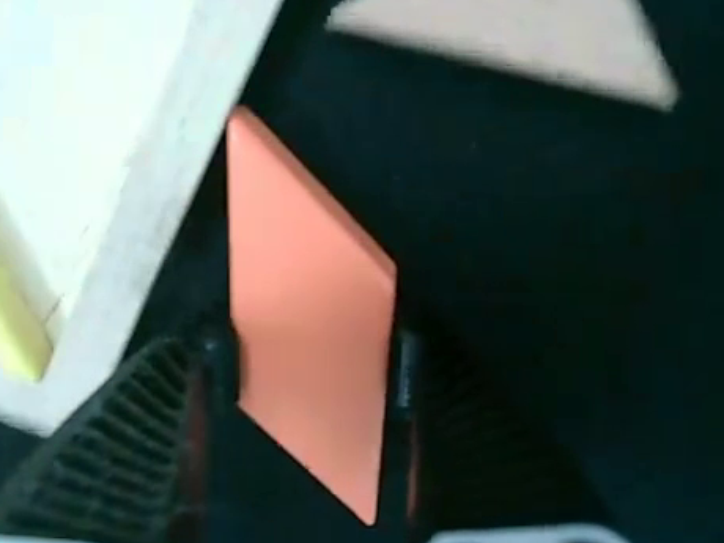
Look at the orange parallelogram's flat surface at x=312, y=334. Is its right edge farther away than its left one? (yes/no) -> No
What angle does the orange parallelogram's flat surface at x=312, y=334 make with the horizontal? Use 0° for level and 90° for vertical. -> 8°
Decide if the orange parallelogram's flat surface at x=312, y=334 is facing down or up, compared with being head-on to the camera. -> Down
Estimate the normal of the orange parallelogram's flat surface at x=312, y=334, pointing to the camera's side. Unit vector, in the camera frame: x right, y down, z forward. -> [-0.08, 0.49, -0.87]
